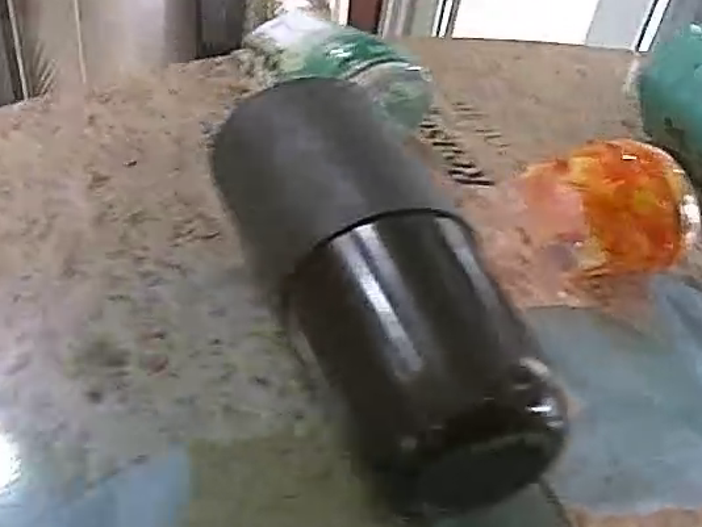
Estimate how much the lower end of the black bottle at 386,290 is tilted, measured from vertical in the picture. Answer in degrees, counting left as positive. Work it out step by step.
Ends: lower 493,503; upper 264,90
Result: -29
